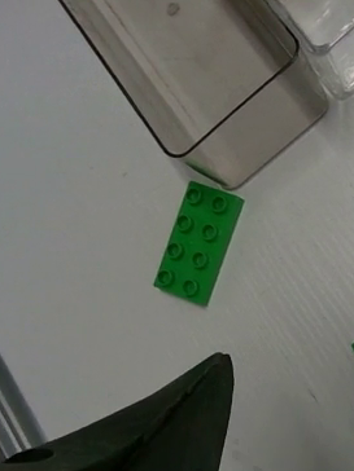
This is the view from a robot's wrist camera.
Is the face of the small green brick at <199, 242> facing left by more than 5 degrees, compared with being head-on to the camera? yes
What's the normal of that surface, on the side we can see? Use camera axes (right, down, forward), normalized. [-0.46, -0.15, -0.88]
